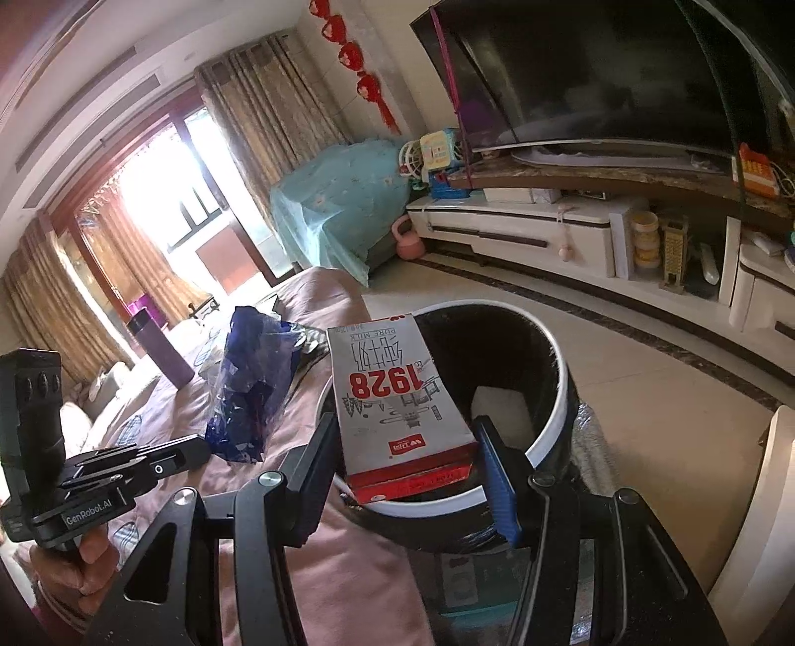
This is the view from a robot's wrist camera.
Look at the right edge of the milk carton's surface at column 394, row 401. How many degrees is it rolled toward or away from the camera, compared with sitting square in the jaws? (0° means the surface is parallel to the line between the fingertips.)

2 degrees away from the camera.

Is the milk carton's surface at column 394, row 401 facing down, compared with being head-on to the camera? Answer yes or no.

No.

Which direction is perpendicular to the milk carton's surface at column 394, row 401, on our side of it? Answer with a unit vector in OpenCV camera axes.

(0.02, -0.77, -0.64)

